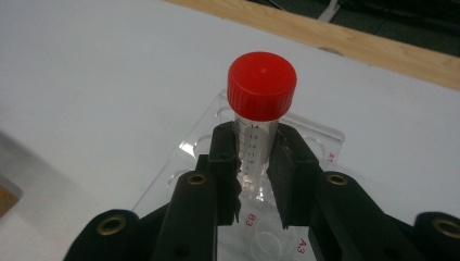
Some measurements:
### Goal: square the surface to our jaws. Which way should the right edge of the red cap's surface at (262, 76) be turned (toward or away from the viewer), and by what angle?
0 degrees

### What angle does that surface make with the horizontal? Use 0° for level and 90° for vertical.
3 degrees

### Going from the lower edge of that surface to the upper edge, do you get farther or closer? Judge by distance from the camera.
Farther

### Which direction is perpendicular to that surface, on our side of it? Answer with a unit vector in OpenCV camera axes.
[0.01, -0.54, -0.84]

